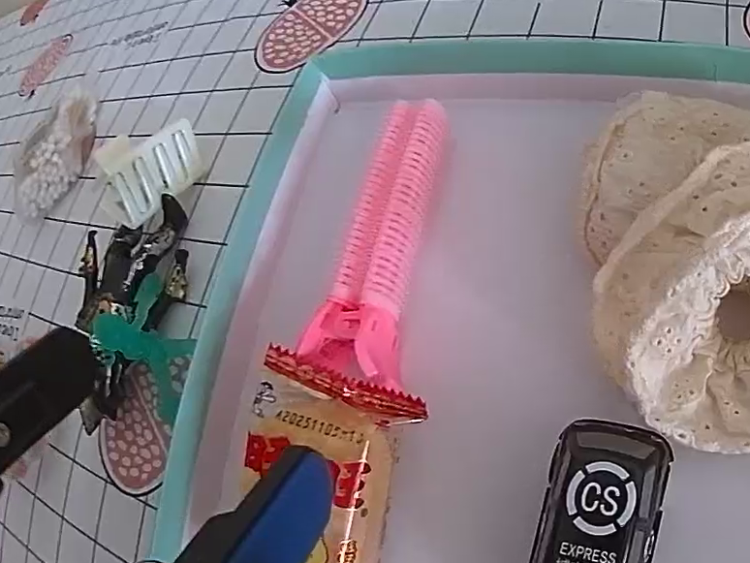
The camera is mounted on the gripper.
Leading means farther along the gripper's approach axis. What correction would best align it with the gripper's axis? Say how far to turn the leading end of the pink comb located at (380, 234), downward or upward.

turn it 52 deg down

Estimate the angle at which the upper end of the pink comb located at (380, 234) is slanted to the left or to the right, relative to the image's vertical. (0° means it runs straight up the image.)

16 deg right

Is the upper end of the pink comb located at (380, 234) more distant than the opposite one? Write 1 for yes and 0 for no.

1

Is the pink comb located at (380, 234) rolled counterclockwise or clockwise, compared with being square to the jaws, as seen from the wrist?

CW

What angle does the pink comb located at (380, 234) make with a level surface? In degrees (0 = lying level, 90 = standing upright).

0 deg

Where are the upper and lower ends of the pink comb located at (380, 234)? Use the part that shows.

(424, 98) and (344, 372)

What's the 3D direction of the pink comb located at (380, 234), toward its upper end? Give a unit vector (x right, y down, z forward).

(0.25, -0.91, 0.32)

